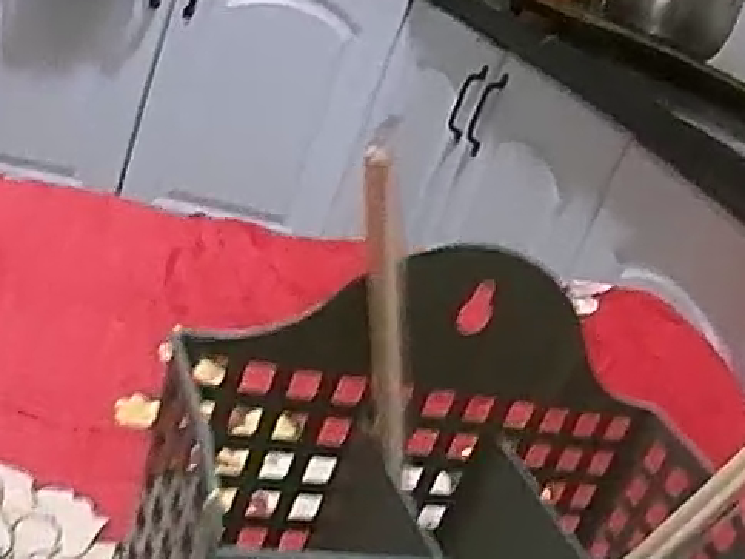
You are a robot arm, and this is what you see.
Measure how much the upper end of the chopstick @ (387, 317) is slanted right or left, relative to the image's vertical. 3° left
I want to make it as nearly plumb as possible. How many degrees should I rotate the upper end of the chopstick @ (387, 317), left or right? turn it 25° right
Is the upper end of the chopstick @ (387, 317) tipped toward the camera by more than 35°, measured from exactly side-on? no
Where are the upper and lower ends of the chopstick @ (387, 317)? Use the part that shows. (379, 145) and (394, 490)
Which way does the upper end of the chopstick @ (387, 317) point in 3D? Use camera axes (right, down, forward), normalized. (-0.05, -0.98, -0.20)
